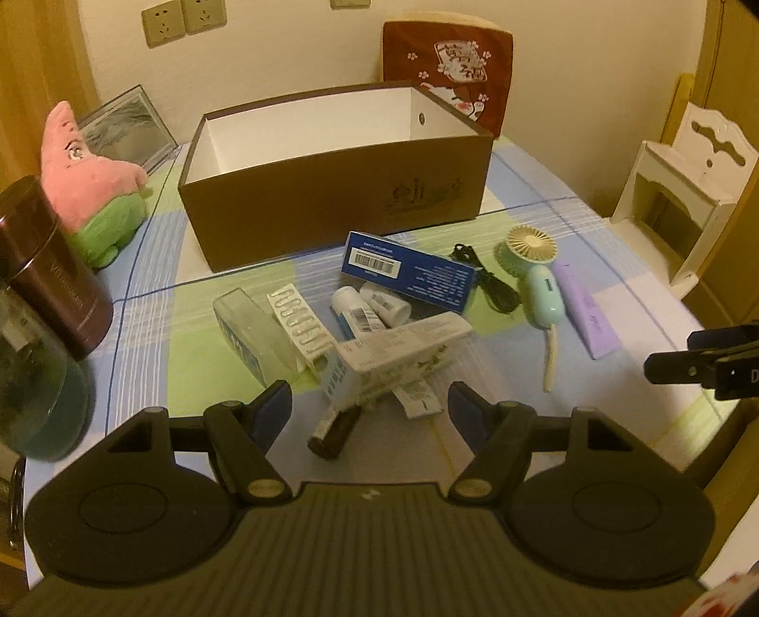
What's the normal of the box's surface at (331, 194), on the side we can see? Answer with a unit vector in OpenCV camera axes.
x=0.30, y=0.76, z=-0.58

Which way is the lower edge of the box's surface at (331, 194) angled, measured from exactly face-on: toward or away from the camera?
away

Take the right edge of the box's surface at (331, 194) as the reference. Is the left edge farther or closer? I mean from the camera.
closer

